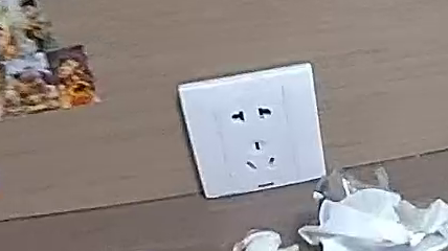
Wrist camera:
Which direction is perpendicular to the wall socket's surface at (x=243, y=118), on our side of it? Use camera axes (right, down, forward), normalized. [0.00, 0.48, -0.88]
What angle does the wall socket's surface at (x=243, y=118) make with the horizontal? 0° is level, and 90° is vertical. 89 degrees
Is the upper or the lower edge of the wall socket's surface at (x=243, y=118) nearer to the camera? upper
